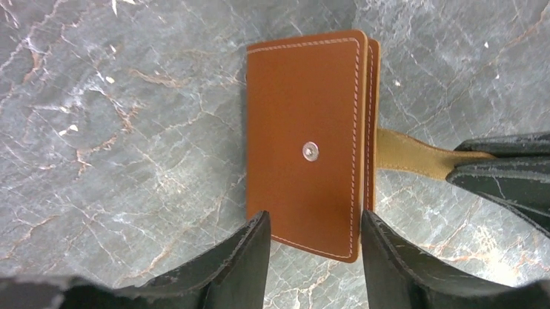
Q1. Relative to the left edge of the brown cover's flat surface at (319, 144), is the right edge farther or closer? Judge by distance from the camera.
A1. closer

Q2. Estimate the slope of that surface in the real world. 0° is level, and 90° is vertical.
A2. 49 deg

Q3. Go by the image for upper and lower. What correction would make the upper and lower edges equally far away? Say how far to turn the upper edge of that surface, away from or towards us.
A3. turn it away from us by 3 deg

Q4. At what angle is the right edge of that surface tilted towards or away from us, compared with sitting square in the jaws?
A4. towards us by 35 deg

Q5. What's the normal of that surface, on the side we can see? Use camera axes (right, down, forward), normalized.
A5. x=-0.68, y=0.07, z=-0.73

